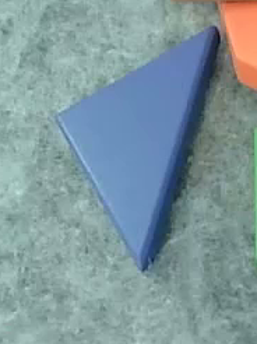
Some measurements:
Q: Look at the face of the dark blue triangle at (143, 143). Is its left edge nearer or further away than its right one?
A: Further away.
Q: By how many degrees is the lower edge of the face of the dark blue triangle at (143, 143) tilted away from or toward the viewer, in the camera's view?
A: Toward by 26°.
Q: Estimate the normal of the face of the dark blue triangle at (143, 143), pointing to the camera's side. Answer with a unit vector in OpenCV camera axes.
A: x=-0.26, y=-0.38, z=-0.89
